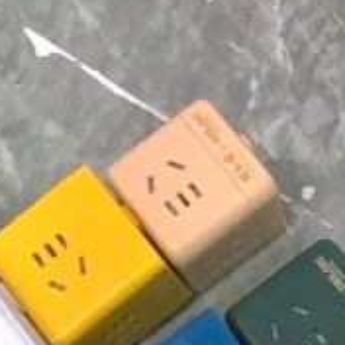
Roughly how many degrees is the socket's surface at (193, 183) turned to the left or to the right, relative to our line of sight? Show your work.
Normal (right, down, forward): (-0.19, -0.36, -0.91)
Result: left by 10°
